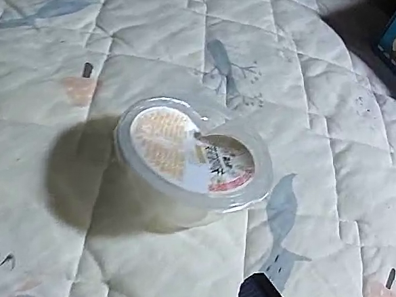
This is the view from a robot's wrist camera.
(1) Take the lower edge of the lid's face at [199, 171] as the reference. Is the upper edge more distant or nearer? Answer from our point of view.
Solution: More distant.
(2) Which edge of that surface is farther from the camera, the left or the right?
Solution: The right edge.
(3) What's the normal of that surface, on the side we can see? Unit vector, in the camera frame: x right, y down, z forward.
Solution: x=0.32, y=-0.71, z=-0.63
